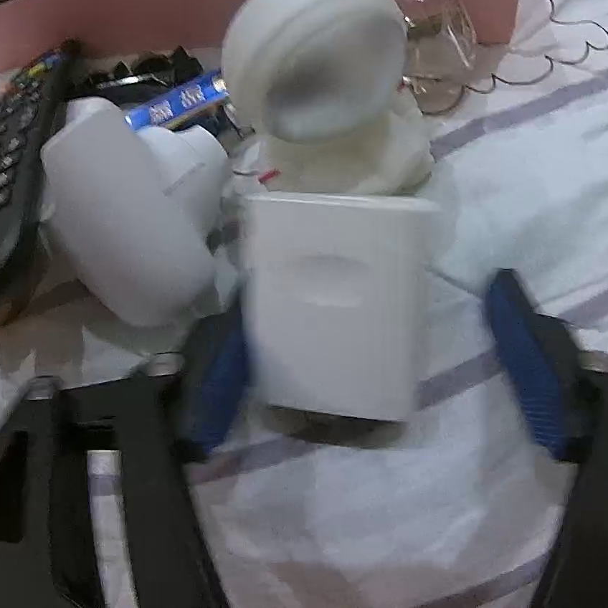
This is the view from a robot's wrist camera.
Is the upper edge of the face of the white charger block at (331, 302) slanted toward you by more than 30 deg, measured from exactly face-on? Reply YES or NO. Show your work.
Normal (right, down, forward): [-0.27, 0.27, -0.93]
Result: NO
